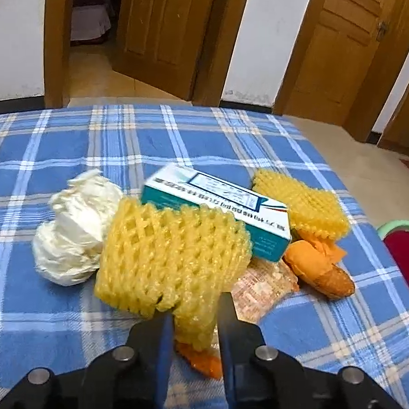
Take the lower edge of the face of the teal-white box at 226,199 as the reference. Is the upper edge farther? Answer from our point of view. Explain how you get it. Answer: Normal (right, down, forward): [0.32, -0.79, -0.53]
Result: Yes
